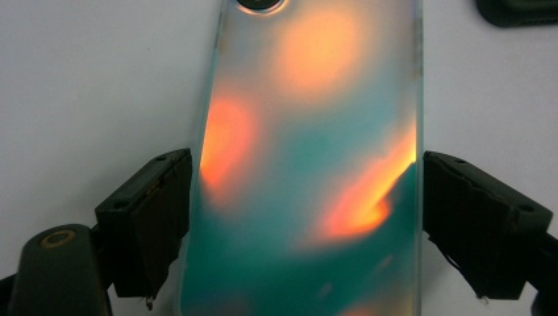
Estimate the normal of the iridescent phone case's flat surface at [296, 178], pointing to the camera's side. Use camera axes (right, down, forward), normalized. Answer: (0.00, -0.19, -0.98)
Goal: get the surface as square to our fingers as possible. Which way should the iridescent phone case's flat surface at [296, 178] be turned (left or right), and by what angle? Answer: 0 deg
